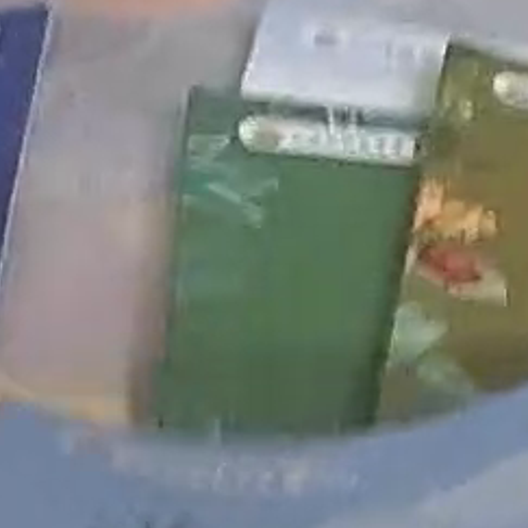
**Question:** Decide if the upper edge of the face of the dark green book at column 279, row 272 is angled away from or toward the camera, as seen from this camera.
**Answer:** Away from the camera

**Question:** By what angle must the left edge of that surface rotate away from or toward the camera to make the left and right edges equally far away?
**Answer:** Turn it away from the camera by 7°

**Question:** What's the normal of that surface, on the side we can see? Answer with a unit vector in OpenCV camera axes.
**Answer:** x=0.08, y=-0.76, z=-0.64

